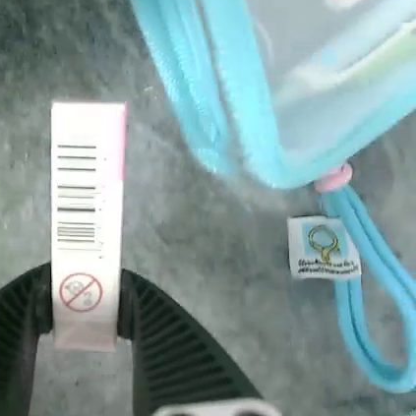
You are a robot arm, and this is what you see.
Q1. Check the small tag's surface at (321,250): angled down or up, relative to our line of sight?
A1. Down.

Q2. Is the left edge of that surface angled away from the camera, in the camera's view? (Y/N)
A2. N

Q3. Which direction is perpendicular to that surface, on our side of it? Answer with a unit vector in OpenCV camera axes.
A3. [0.24, 0.39, -0.89]

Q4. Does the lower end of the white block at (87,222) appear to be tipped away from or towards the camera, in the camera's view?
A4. Away.

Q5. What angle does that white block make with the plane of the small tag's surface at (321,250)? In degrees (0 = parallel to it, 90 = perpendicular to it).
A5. 2°.

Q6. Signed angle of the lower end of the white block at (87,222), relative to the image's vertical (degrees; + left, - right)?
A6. 1

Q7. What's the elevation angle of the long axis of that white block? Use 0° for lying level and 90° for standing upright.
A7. 1°.

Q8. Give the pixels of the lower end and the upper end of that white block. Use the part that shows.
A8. (84,351) and (89,101)

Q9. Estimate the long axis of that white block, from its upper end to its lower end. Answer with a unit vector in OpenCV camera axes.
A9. [-0.12, 0.91, 0.39]

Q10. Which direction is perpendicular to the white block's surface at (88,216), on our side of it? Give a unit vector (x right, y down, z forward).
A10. [0.19, 0.41, -0.89]

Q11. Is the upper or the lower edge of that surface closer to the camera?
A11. Upper.

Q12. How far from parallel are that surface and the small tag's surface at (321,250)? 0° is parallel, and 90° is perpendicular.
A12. 3°.

